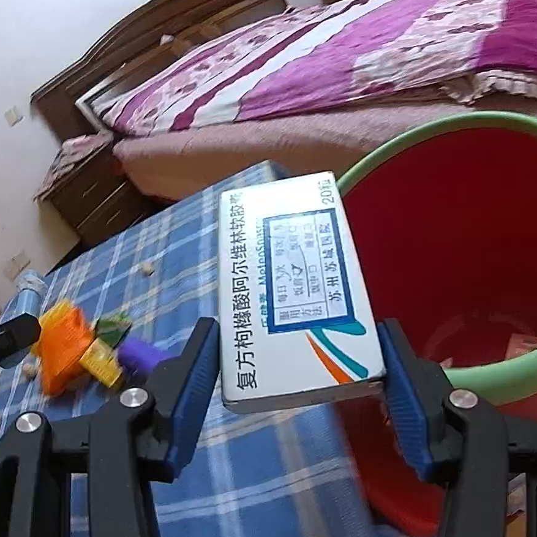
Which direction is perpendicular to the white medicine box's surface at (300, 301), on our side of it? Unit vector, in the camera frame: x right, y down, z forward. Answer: x=-0.21, y=-0.53, z=-0.82
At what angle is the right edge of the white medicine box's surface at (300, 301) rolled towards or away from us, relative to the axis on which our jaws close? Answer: towards by 9°
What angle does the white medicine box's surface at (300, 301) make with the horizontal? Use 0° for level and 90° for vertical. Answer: 21°
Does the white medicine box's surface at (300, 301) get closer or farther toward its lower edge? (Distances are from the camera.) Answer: closer
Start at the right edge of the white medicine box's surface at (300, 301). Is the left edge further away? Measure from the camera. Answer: yep
